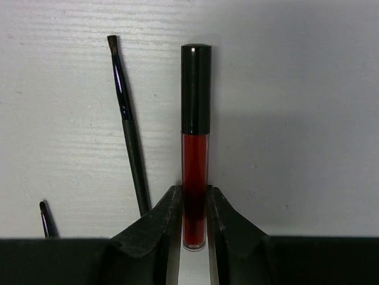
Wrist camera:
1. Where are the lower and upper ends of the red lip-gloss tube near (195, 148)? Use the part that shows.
(193, 251) and (196, 44)
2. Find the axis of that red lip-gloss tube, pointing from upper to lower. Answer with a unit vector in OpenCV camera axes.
[-0.01, 0.94, 0.33]
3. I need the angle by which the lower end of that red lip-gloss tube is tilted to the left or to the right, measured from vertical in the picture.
1° left
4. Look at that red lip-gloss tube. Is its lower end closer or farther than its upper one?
farther
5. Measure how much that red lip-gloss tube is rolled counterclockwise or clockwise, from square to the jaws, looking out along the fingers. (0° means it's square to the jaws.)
2° CW
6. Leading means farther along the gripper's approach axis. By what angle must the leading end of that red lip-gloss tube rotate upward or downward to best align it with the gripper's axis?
turn it 63° down
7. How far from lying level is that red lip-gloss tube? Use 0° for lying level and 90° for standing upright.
1°
